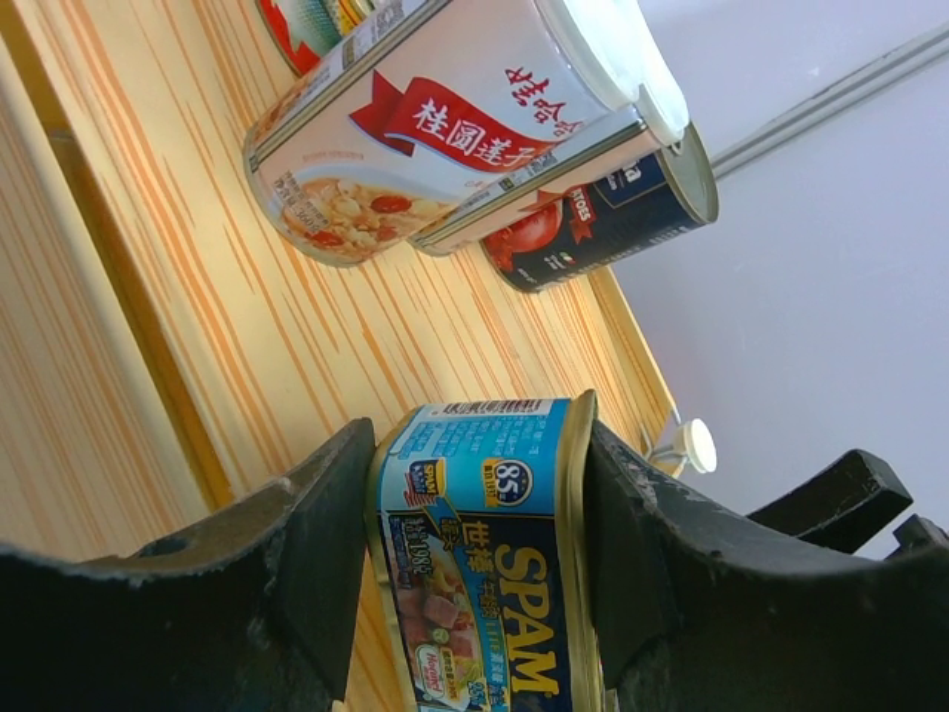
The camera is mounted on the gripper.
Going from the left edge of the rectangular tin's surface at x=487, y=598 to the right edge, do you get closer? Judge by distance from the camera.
yep

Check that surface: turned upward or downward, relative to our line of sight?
downward

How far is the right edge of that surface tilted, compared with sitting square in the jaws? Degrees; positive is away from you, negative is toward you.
-18

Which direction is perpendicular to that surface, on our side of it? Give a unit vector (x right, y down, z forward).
[-0.32, 0.27, -0.91]

